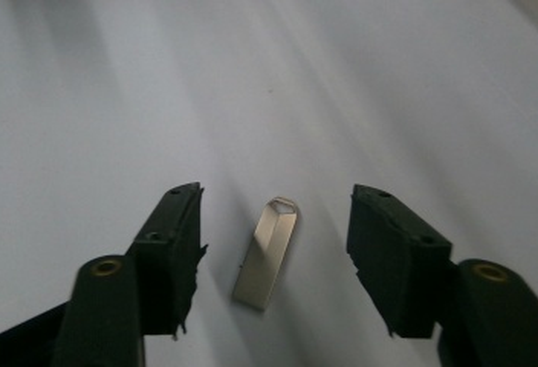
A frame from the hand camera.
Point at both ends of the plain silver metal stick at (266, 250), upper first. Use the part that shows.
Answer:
(285, 198) and (246, 305)
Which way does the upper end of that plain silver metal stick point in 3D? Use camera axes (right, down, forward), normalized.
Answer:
[0.34, -0.86, 0.39]
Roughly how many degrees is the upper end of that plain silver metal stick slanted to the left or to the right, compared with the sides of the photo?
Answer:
To the right by 20 deg.
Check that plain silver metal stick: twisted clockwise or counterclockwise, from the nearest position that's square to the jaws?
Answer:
Clockwise.
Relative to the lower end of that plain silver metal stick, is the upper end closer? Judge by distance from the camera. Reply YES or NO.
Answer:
NO
